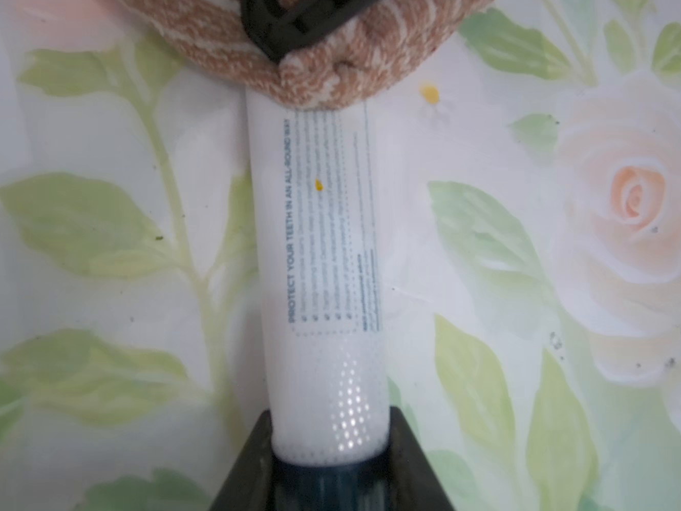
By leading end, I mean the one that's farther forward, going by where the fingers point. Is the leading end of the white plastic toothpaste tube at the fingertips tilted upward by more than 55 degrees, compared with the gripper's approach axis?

No

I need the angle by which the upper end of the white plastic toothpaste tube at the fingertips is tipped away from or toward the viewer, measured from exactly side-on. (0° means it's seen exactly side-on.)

15 degrees away

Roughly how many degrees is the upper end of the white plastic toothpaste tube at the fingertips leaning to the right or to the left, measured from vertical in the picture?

4 degrees left

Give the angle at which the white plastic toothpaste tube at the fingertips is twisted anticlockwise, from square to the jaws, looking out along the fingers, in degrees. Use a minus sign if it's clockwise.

6

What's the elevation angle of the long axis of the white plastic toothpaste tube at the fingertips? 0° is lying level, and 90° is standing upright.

6 degrees

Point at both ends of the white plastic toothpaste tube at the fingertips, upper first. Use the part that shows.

x=307, y=87 and x=330, y=467

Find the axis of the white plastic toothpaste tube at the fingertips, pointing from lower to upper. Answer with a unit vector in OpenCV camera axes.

x=-0.08, y=-0.97, z=0.24

